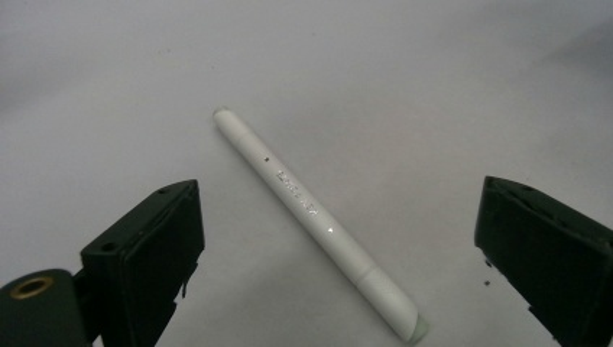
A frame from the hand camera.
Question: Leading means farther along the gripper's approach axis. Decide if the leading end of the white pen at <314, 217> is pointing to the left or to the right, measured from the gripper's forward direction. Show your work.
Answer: Ends: upper <218, 108>; lower <421, 338>
Axis, lower to upper (right, down, forward): x=-0.63, y=-0.67, z=0.40
Fingers: x=0.00, y=-0.30, z=0.95
Result: To the left.

